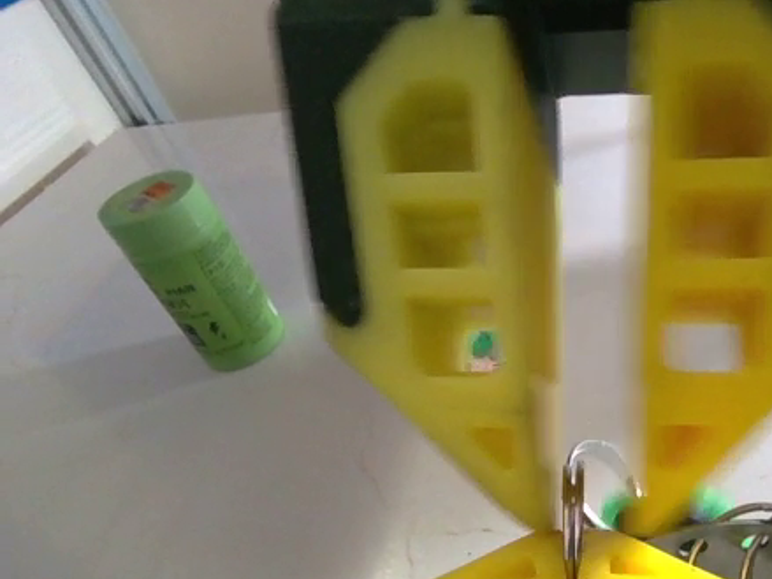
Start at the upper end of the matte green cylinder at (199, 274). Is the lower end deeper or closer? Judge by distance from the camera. Deeper.
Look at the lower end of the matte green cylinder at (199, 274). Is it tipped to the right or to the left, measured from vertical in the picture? To the right.
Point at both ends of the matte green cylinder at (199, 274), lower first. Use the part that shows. (256, 361) and (139, 179)
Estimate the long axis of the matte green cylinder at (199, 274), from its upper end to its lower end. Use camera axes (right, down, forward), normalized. (0.32, 0.76, 0.57)
